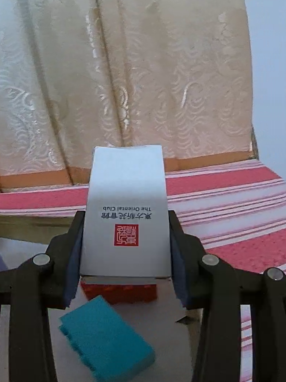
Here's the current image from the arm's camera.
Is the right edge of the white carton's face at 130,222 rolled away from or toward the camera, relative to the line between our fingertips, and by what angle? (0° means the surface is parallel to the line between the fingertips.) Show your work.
Normal (right, down, forward): (0.00, -0.48, -0.88)
Line between the fingertips: (1.00, 0.00, 0.09)
Result: 5° toward.
